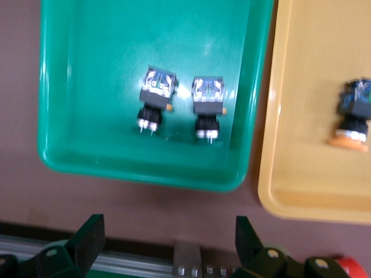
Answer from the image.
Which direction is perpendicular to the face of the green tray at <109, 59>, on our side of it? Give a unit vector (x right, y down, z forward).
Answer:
(-0.03, 0.13, -0.99)
